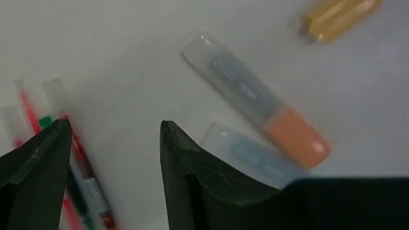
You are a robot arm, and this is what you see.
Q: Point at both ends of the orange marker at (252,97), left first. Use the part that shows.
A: (190,40) and (321,161)
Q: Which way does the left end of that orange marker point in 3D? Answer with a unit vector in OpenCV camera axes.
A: x=-0.72, y=-0.69, z=-0.09
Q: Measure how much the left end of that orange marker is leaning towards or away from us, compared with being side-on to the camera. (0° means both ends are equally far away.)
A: 9° towards us
